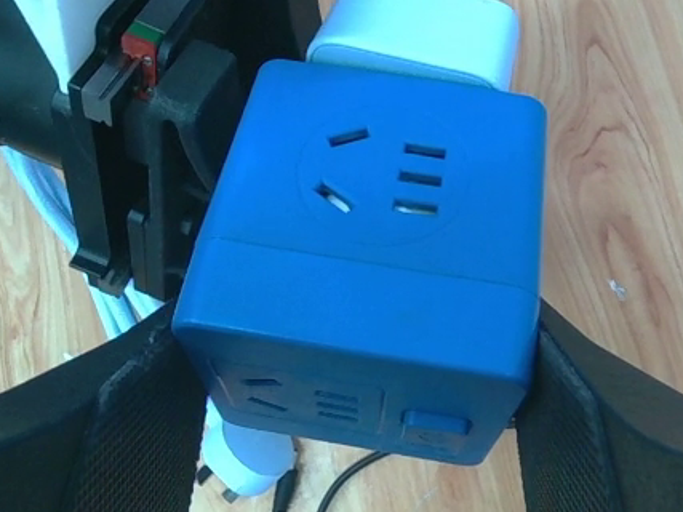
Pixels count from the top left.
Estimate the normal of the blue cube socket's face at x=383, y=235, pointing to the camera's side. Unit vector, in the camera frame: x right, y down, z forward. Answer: [0.00, -0.46, -0.89]
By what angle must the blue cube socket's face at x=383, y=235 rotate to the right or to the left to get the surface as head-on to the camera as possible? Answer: Turn it left by 3 degrees
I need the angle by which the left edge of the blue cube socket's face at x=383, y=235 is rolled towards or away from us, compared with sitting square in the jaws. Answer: Towards by 3 degrees
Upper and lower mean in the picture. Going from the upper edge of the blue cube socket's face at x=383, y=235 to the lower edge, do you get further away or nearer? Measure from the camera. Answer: Nearer
